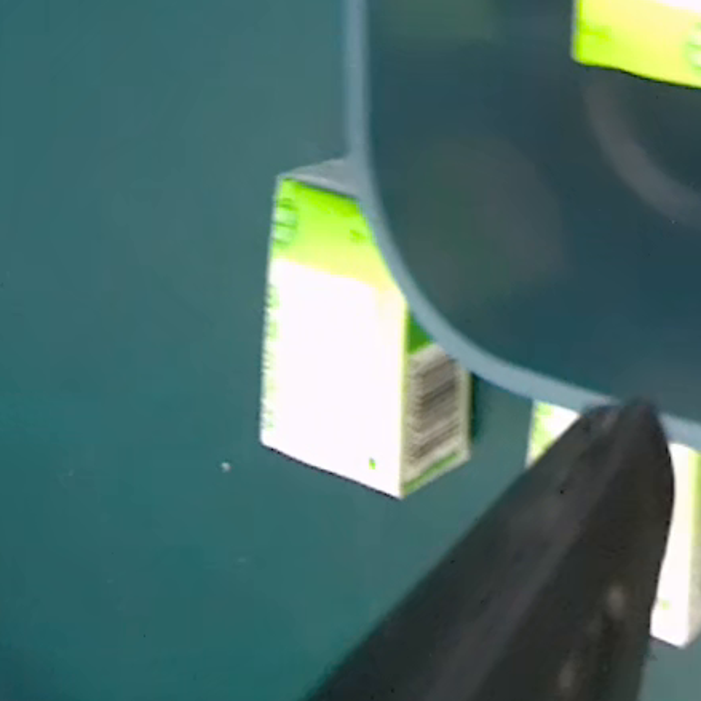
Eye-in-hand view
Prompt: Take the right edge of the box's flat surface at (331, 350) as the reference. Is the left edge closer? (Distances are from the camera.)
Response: No.

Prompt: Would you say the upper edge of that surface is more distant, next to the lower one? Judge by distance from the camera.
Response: No.

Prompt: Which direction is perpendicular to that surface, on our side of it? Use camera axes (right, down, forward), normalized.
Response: x=-0.74, y=0.32, z=-0.59

